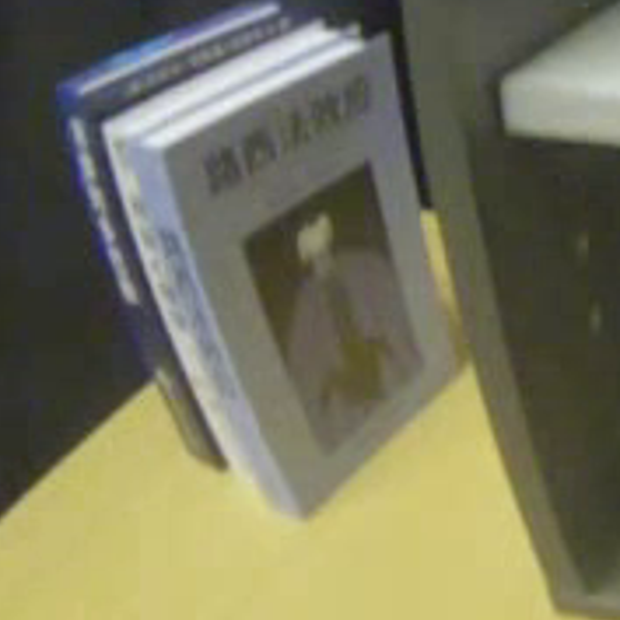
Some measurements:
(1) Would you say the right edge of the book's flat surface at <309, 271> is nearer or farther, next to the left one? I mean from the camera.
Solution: farther
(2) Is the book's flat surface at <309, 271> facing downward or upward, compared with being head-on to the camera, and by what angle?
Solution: down by 13 deg
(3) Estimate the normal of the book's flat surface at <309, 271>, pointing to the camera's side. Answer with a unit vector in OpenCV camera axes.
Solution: x=0.65, y=0.19, z=-0.73
